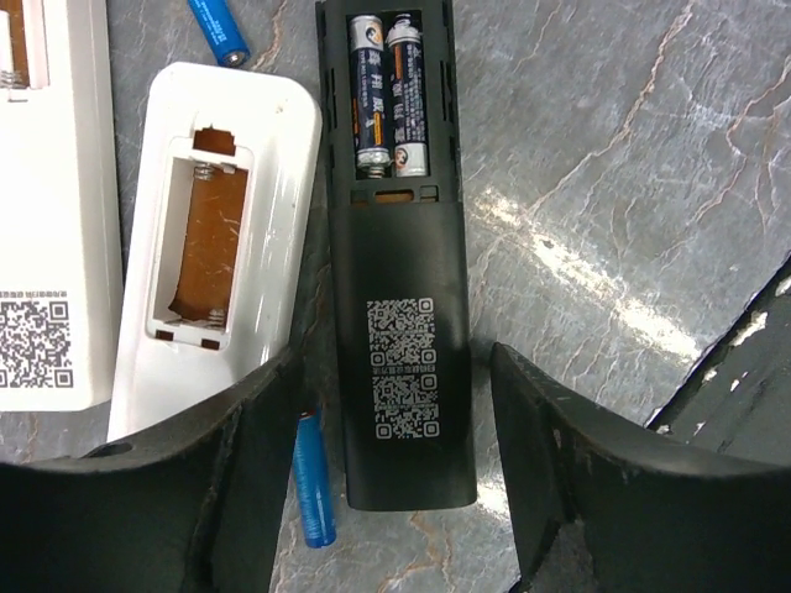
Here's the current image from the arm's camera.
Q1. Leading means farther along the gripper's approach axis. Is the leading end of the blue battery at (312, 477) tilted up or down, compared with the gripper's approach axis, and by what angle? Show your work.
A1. Ends: upper (305, 413); lower (319, 547)
Axis, lower to upper (right, down, forward): [-0.09, -1.00, -0.02]
Fingers: [0.00, -0.76, 0.65]
Result: Up by 41°.

